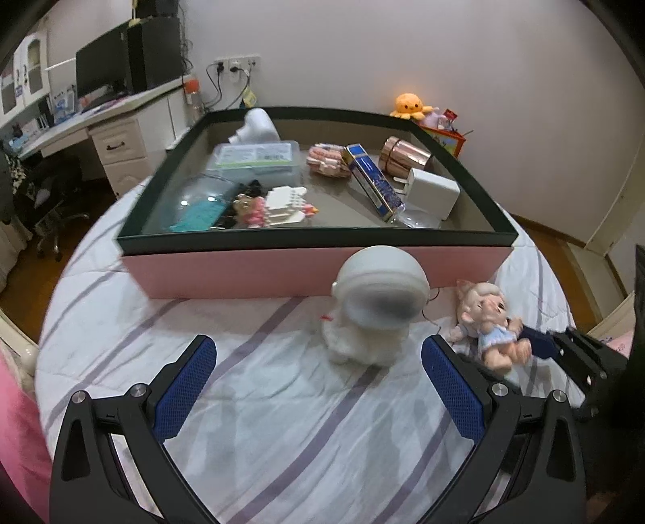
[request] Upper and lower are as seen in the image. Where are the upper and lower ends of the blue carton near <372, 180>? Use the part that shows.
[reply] <347, 145> and <395, 216>
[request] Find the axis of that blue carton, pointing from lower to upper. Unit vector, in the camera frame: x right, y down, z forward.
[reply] (-0.47, -0.87, 0.14)
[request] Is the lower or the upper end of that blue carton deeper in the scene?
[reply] the upper end
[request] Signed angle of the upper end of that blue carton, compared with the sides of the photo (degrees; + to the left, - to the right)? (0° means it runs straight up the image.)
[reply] 34
